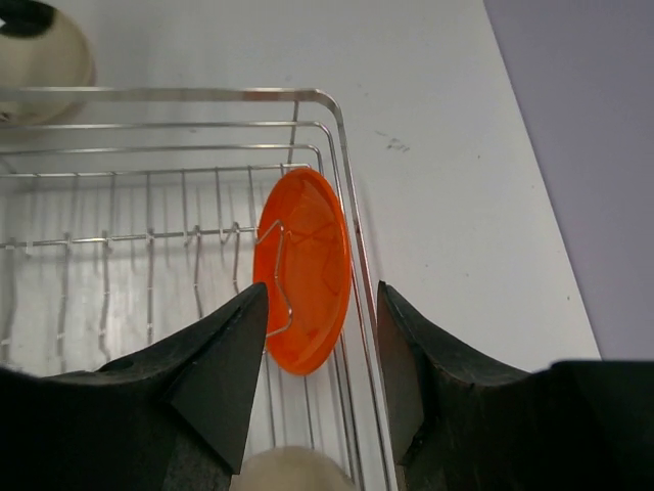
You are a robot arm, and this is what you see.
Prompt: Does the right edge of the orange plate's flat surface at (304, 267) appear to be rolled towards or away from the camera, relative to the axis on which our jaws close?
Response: towards

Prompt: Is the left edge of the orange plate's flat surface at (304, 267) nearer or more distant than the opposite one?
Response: more distant

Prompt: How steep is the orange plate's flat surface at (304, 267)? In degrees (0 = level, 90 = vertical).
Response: 65 degrees

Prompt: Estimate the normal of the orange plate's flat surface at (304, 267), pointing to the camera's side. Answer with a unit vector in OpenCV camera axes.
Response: x=-0.81, y=-0.02, z=-0.59

